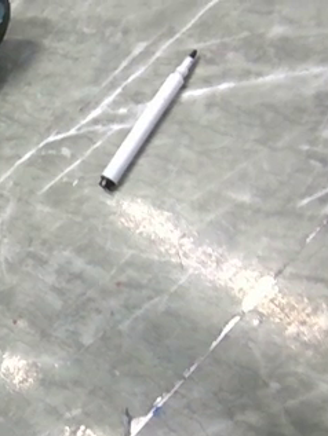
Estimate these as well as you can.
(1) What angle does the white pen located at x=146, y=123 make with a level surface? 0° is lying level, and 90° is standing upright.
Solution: 2°
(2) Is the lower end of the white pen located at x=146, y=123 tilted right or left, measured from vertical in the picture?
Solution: left
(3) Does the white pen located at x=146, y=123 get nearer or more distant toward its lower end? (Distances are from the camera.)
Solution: nearer
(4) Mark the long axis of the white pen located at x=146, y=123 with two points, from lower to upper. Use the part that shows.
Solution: x=102, y=187 and x=196, y=51
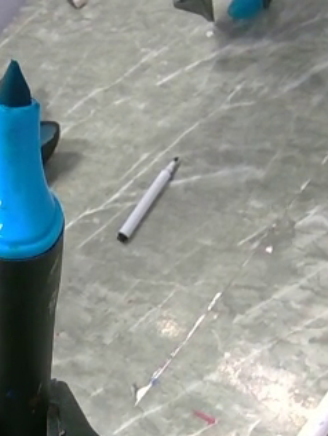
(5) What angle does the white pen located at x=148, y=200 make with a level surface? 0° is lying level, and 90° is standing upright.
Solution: 2°
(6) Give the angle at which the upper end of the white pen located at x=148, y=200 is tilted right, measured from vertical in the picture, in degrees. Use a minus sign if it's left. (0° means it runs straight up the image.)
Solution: 35
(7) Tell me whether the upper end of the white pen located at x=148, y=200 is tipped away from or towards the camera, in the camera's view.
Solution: away from the camera
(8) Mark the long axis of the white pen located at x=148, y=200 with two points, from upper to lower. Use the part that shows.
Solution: x=177, y=158 and x=119, y=240
